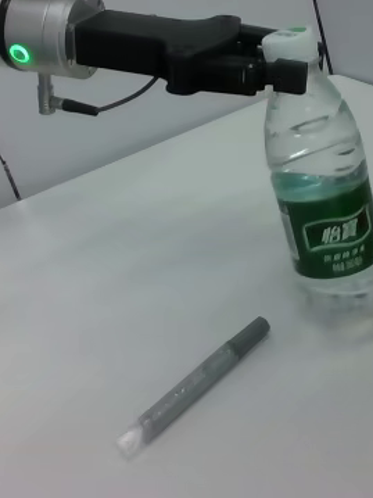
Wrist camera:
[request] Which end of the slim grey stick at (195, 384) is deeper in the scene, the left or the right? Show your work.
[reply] Ends: left (121, 450); right (266, 320)
Axis, right to left (right, down, forward): x=-0.71, y=0.53, z=-0.46
Result: Right.
